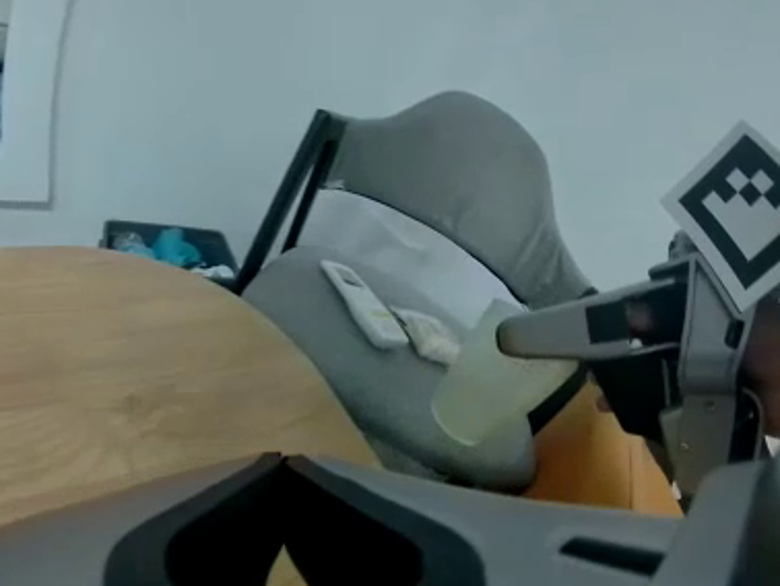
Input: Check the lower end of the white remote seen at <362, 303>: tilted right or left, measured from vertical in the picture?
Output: right
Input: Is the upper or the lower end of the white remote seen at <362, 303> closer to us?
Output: lower
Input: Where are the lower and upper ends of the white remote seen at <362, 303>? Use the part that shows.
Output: <398, 350> and <326, 258>
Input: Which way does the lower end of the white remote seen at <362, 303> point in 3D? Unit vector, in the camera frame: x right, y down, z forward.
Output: [0.54, 0.60, -0.60]
